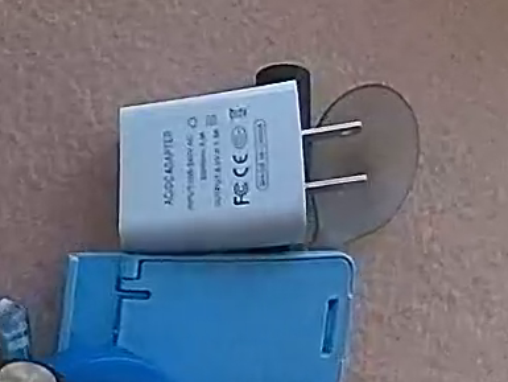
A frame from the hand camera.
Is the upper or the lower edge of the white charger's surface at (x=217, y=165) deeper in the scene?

upper

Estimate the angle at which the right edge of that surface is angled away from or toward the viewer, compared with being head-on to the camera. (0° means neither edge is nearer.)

5 degrees toward

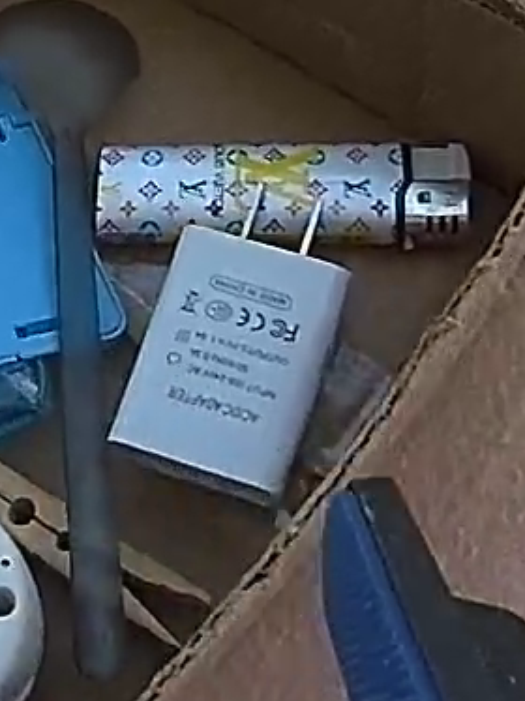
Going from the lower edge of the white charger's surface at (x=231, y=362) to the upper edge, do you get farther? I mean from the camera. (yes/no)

yes

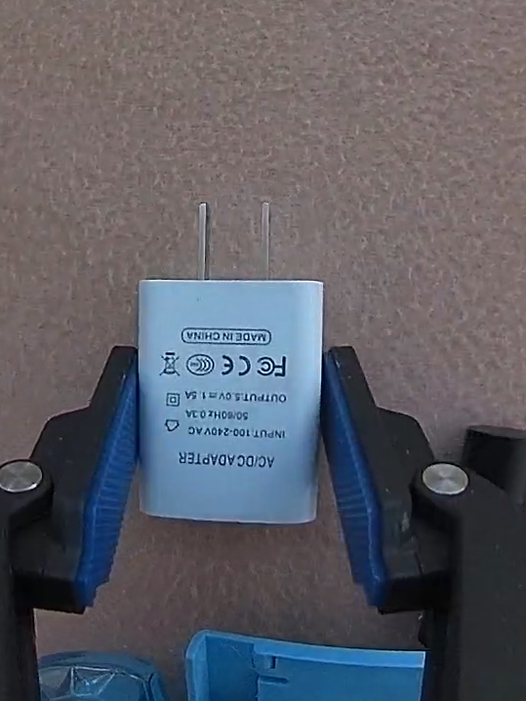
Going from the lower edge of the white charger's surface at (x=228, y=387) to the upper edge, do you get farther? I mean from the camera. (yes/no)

no

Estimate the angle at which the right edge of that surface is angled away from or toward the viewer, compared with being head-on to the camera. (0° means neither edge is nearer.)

6 degrees toward

